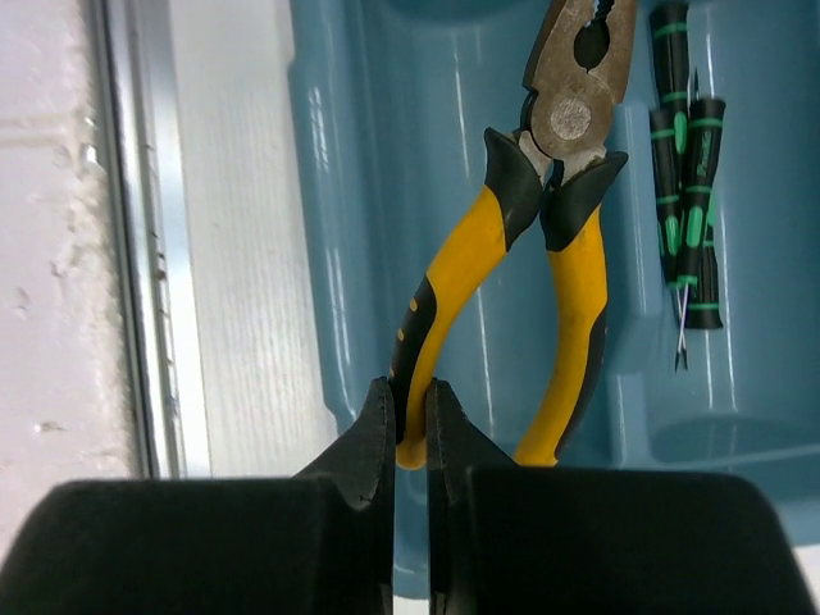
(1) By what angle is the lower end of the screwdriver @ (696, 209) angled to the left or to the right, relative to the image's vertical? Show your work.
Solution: Ends: lower (684, 313); upper (708, 97)
Result: 6 degrees left
